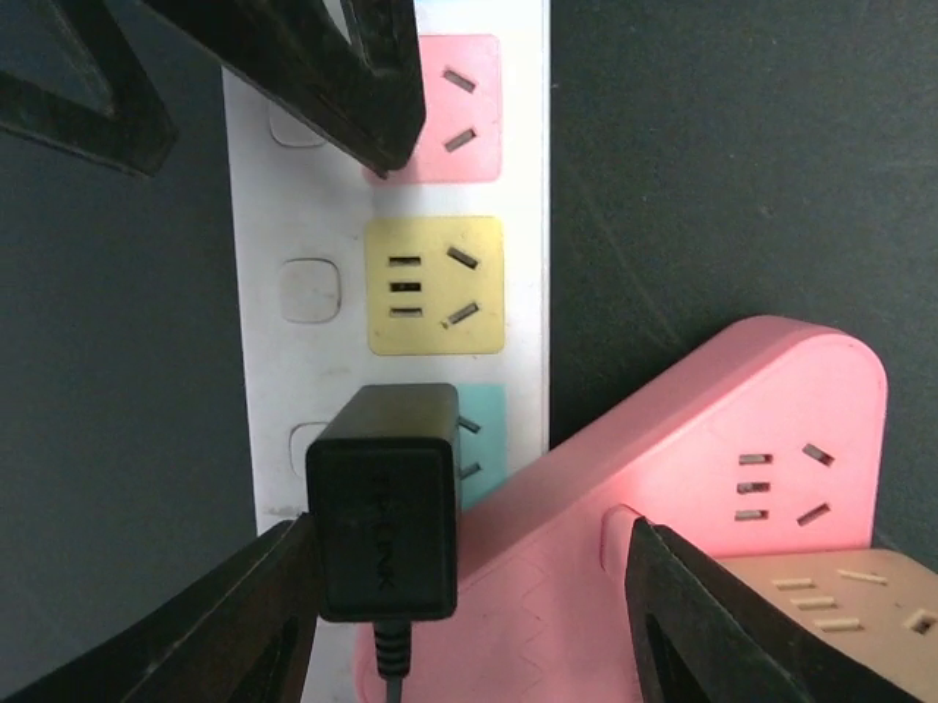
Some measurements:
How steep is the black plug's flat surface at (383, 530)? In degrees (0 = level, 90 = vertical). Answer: 19 degrees.
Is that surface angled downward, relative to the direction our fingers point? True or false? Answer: False.
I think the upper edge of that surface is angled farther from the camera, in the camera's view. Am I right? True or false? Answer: False.
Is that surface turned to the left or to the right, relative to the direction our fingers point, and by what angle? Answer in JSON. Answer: {"direction": "none", "degrees": 0}
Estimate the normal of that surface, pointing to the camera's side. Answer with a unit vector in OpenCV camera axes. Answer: [-0.02, 0.17, -0.99]
